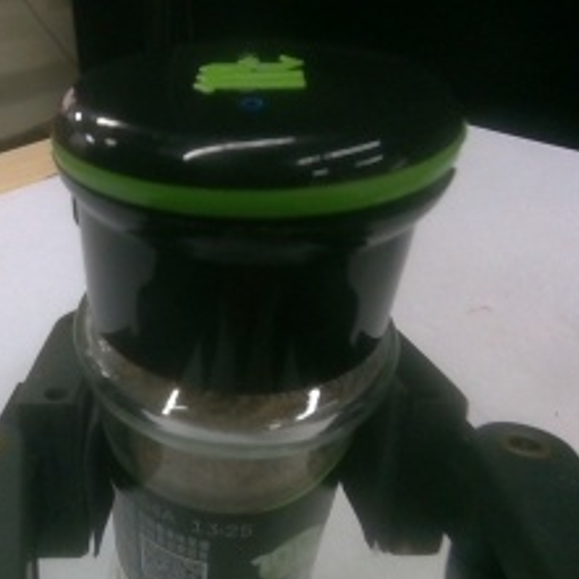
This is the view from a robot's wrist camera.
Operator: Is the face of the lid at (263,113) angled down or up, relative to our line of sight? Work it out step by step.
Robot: Normal (right, down, forward): x=0.14, y=-0.78, z=-0.61
Result: up
